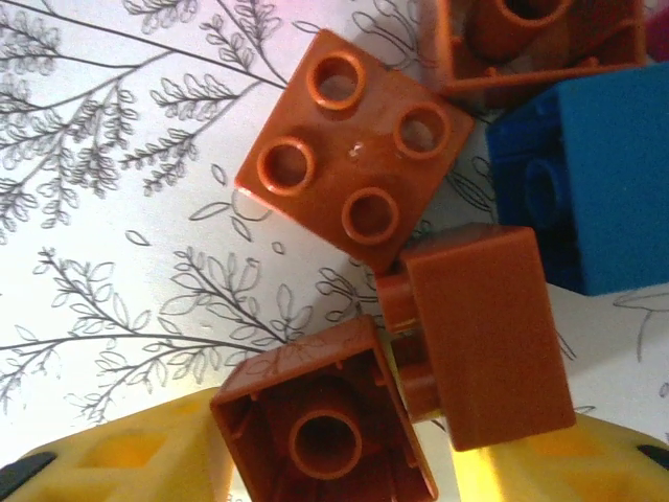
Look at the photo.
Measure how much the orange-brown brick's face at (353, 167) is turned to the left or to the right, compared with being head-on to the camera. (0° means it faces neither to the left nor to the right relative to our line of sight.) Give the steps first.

Normal (right, down, forward): x=-0.08, y=-0.03, z=-1.00
Result: to the left by 2 degrees

